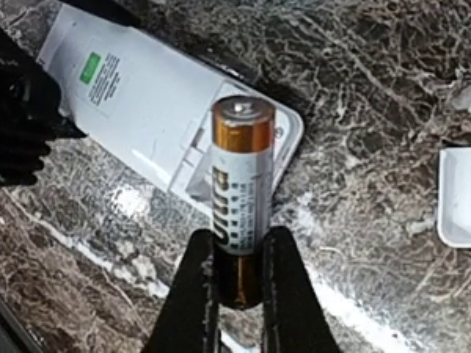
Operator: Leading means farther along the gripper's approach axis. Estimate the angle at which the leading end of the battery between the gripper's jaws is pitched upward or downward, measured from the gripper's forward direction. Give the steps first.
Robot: Ends: upper [242, 96]; lower [236, 308]
Axis, lower to upper (right, down, forward): [0.02, -0.87, -0.50]
Fingers: [0.01, -0.73, 0.69]
Result: upward by 73 degrees
